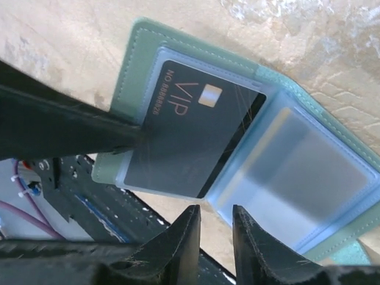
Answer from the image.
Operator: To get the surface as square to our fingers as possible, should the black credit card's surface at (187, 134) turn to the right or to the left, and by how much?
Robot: turn it 11 degrees to the left
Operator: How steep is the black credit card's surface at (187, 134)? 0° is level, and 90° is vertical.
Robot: 52 degrees
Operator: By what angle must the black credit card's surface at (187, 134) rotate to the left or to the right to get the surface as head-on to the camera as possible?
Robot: turn it 8 degrees to the left
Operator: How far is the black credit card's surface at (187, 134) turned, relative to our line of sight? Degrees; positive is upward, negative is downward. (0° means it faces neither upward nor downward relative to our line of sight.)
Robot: -40
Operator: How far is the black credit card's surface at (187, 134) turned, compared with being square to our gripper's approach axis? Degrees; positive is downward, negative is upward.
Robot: -1
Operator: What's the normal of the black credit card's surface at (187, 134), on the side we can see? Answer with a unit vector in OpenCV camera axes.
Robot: [0.12, 0.66, -0.74]
